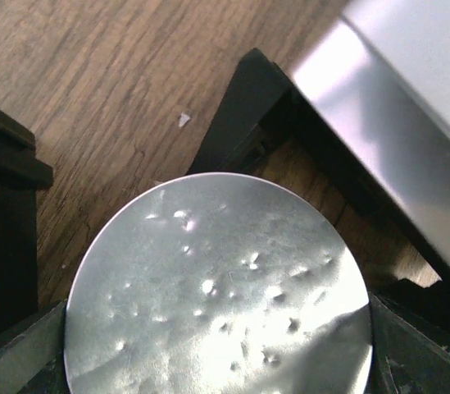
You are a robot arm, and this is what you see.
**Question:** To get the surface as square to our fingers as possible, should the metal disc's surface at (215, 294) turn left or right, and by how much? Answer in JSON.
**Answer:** {"turn": "left", "degrees": 3}

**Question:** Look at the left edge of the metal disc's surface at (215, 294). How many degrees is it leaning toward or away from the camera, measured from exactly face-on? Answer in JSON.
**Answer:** {"direction": "toward", "degrees": 2}

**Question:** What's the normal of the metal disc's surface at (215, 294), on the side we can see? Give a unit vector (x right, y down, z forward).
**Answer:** x=0.06, y=-0.27, z=-0.96

